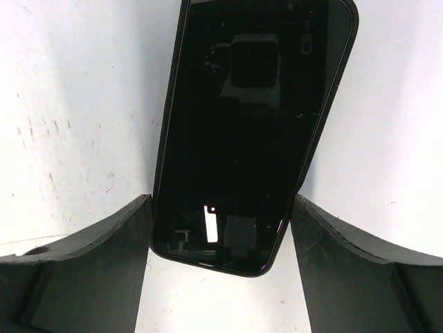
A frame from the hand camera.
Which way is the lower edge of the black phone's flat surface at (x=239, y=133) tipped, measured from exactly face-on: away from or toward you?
Away from me

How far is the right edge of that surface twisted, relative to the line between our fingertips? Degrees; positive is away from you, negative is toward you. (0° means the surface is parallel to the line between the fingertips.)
-4

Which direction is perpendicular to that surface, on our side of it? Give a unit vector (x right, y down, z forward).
(-0.08, 0.31, -0.95)

